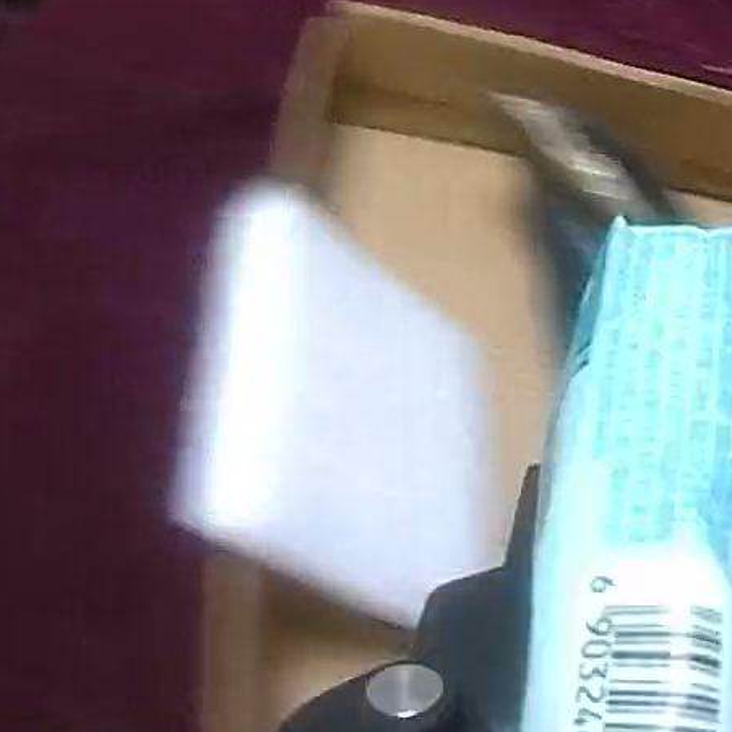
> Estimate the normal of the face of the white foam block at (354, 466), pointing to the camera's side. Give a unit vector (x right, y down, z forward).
x=0.64, y=-0.24, z=-0.73
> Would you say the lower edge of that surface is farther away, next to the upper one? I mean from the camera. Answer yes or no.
No.
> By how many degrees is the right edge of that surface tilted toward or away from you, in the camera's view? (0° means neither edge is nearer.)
40° away.
